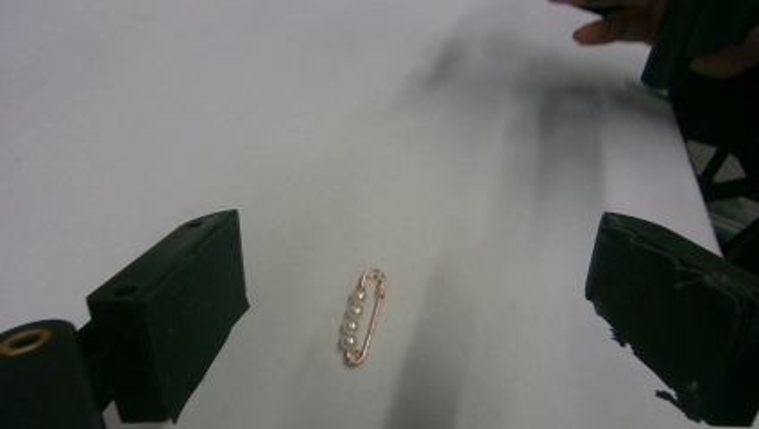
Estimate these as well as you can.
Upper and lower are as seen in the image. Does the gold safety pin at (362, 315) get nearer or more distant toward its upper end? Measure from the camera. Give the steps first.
Ends: upper (374, 268); lower (349, 365)
Axis, lower to upper (right, down, forward): (0.20, -0.73, 0.66)
Result: more distant

